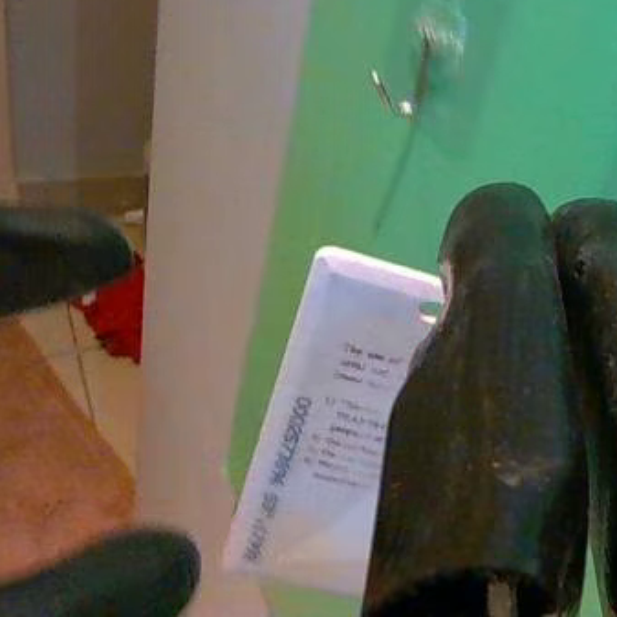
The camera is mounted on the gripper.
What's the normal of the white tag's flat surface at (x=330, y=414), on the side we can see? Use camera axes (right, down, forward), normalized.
x=-0.17, y=0.53, z=-0.83
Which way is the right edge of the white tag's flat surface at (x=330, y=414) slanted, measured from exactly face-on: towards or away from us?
Towards.
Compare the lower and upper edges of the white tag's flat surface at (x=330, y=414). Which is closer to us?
Upper.
